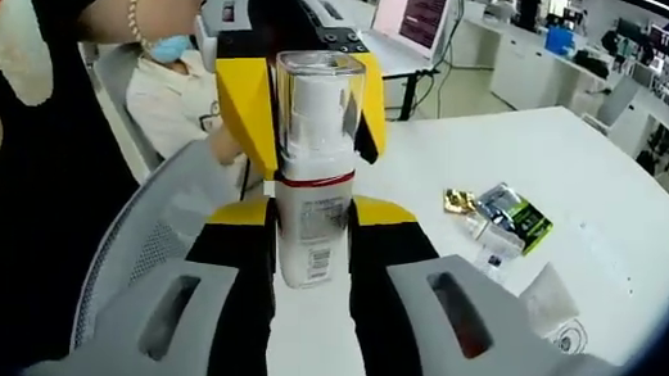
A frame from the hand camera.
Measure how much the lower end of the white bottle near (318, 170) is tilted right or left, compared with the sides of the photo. Left by 5 degrees
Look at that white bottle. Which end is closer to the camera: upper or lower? The upper end
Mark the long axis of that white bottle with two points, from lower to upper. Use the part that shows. (306, 288) and (328, 51)
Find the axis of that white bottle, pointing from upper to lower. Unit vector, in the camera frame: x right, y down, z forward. [-0.10, 0.81, 0.59]
